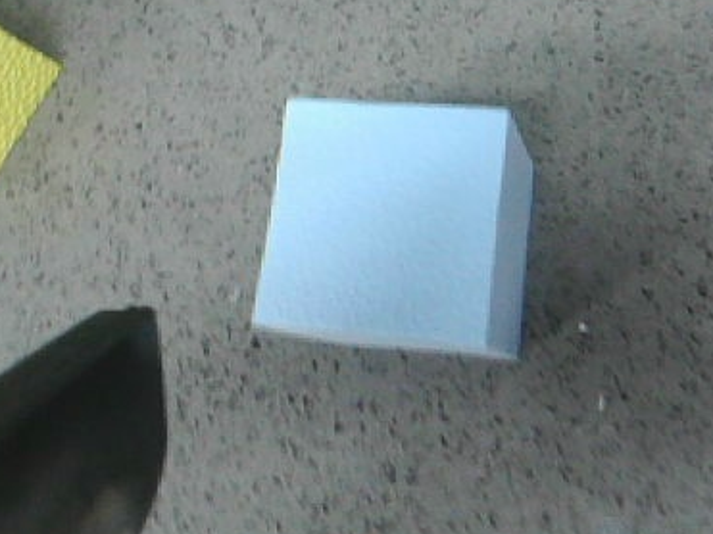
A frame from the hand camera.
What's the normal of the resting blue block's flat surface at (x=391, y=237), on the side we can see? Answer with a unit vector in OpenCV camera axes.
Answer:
(-0.29, -0.16, -0.94)
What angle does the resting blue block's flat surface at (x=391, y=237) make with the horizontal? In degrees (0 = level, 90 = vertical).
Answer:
1°.
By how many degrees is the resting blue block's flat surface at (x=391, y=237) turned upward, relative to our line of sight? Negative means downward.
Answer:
11
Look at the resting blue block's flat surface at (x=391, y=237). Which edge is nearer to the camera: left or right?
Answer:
Right.
